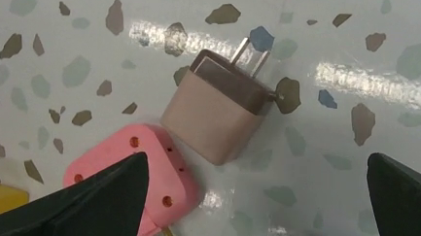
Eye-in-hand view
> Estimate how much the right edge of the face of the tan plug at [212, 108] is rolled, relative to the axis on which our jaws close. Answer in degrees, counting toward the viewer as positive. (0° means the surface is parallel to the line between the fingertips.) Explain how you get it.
Normal (right, down, forward): x=-0.38, y=0.02, z=-0.93
Line between the fingertips: x=0.99, y=0.00, z=-0.13
Result: 15
